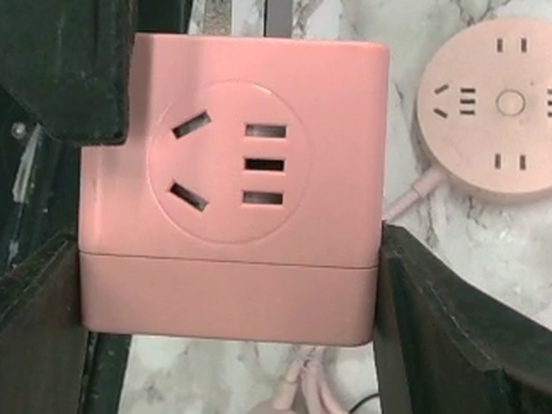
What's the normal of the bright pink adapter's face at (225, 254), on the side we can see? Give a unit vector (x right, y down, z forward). x=0.00, y=0.14, z=-0.99
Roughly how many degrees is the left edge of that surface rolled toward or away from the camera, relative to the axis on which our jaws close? 0°
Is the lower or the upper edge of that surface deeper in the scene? lower
